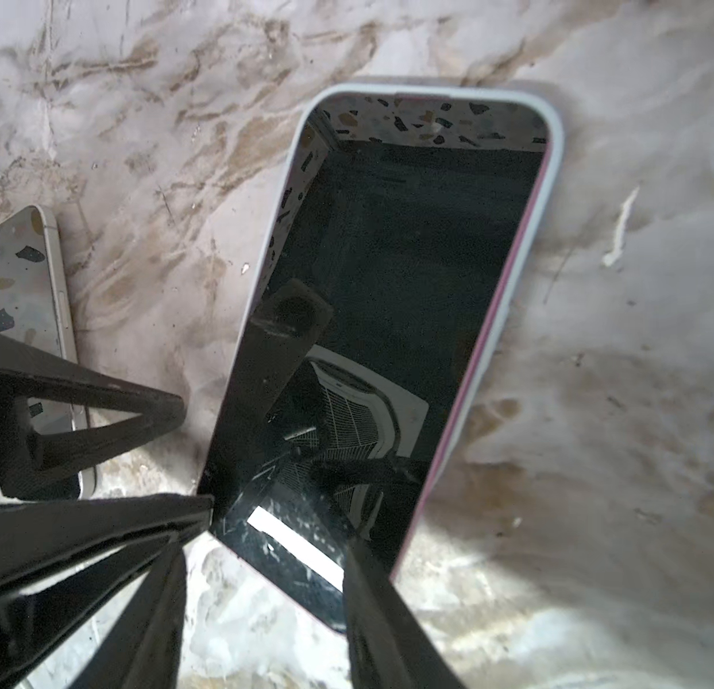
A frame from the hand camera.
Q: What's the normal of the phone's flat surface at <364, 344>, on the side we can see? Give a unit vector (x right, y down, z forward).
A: (-0.27, -0.04, -0.96)
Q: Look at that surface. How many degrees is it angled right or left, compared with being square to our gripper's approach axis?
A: left by 33 degrees
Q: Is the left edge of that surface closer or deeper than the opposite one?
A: deeper
